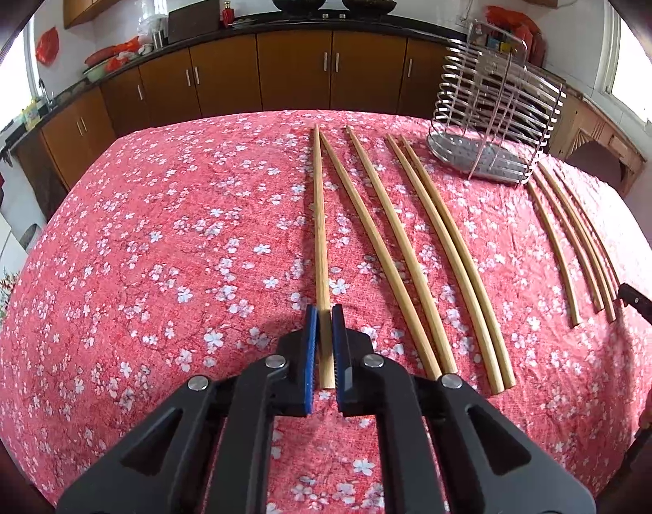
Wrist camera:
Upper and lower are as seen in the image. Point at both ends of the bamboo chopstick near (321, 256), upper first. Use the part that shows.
(315, 124) and (327, 388)
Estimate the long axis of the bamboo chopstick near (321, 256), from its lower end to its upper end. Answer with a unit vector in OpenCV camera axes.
x=-0.05, y=-0.81, z=0.58
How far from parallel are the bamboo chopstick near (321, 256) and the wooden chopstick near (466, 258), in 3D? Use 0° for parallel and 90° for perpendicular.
2 deg.
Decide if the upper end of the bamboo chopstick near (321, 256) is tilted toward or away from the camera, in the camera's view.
Away.
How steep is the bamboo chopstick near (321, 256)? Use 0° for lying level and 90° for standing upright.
0 deg.
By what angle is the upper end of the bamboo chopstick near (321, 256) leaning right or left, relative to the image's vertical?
Left by 3 deg.
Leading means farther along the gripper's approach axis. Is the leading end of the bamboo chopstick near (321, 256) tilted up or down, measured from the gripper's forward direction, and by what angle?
Up by 37 deg.
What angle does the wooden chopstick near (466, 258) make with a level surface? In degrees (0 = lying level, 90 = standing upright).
0 deg.
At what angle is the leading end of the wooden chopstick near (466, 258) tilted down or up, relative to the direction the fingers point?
Up by 37 deg.
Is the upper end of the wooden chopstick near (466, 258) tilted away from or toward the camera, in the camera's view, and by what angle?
Away by 37 deg.
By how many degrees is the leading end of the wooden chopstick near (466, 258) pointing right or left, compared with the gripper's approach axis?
Left by 5 deg.
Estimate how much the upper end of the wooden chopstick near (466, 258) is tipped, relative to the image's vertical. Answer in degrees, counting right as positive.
-24
